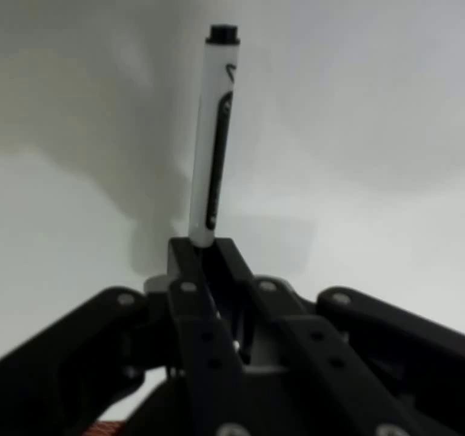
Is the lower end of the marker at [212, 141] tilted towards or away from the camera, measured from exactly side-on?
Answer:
away from the camera
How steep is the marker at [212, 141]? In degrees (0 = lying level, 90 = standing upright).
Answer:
0 degrees
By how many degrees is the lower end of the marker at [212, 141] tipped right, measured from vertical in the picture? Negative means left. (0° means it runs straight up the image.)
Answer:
-6
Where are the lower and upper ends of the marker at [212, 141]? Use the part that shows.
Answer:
[201, 247] and [223, 25]
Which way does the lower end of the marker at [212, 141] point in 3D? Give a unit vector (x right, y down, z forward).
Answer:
x=-0.11, y=0.85, z=0.52
